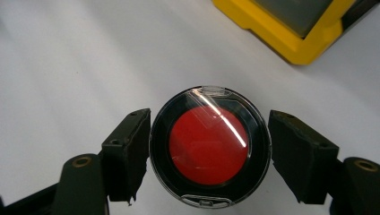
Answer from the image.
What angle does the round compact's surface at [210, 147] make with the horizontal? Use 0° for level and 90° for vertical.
6 degrees
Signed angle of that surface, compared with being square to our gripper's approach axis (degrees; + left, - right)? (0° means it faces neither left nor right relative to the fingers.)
2
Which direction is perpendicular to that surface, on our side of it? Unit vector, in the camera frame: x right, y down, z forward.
(-0.02, -0.27, -0.96)
